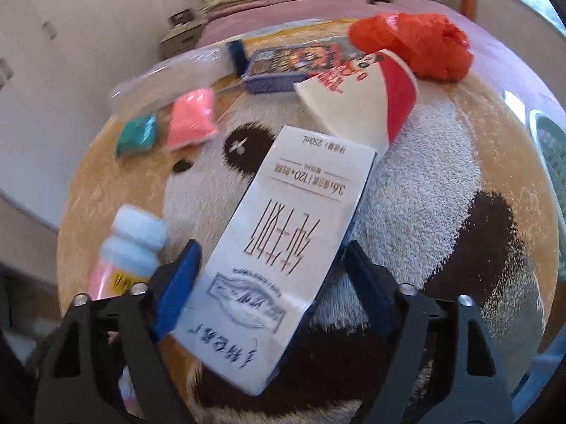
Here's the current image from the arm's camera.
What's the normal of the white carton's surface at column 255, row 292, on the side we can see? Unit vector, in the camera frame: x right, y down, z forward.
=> (-0.18, -0.40, -0.90)
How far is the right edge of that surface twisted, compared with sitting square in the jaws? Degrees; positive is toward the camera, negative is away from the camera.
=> 12
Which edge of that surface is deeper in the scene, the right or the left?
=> the left edge
